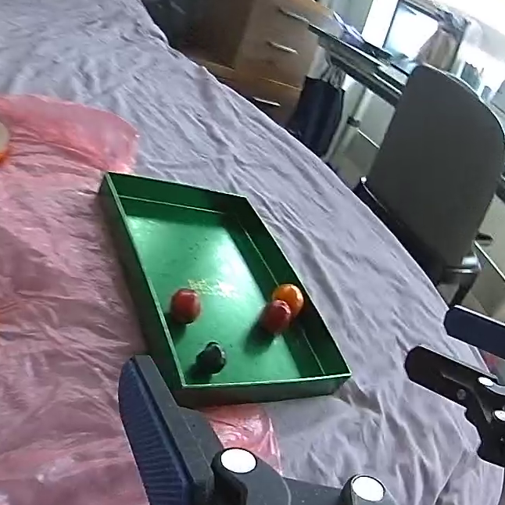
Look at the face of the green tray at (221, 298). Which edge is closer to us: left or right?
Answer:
Left
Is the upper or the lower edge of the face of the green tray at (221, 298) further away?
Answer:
Upper
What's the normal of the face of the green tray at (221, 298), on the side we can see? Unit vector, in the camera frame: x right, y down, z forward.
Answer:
[0.48, -0.73, -0.49]
